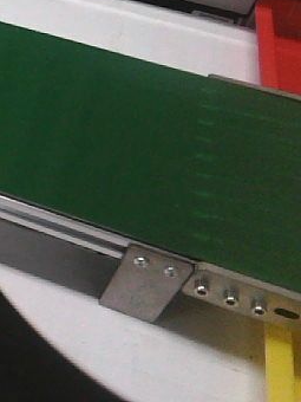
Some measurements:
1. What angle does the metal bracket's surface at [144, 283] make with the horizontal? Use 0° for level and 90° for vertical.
89 degrees
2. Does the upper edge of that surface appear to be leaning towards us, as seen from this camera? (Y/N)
Y
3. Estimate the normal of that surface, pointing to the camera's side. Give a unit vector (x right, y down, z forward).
(-0.10, 0.77, -0.63)
